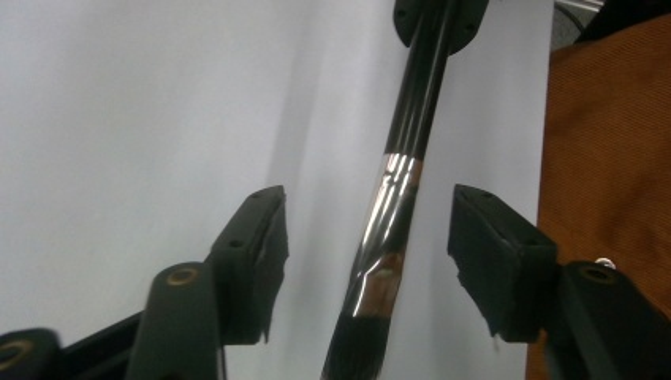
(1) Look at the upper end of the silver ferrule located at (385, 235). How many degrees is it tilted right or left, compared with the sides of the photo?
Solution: 13 degrees right
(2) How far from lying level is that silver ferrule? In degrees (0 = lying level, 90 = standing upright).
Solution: 9 degrees
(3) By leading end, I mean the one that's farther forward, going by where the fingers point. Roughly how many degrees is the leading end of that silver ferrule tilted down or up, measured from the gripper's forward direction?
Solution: 64 degrees up
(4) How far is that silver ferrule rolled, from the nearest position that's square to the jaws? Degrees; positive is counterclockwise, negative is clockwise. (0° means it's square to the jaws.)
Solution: -16
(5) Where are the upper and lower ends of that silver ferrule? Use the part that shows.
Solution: (404, 155) and (365, 319)
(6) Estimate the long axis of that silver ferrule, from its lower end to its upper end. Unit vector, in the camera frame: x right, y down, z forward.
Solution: (0.25, -0.96, 0.14)
